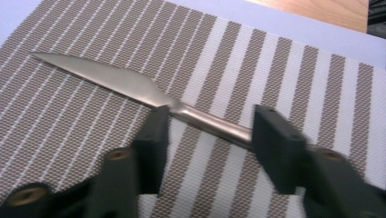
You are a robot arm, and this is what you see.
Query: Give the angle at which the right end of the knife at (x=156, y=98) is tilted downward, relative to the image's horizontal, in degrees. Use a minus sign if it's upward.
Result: 24
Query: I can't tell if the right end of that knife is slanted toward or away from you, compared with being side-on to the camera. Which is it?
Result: Toward.
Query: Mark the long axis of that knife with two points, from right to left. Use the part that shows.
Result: (x=254, y=143) and (x=35, y=44)
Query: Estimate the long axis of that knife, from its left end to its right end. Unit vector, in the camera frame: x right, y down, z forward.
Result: (0.91, 0.41, -0.11)
